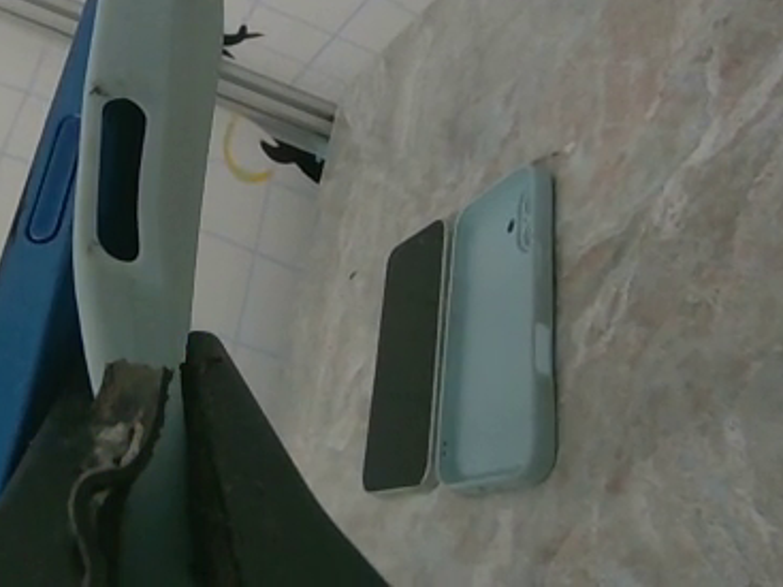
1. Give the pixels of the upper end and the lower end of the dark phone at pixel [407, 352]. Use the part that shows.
[422, 217] and [392, 497]
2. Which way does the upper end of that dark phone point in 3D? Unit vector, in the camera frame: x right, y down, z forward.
x=0.14, y=-0.92, z=0.37
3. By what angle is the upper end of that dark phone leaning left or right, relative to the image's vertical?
6 degrees right
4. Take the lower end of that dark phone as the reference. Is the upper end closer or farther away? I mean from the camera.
farther away
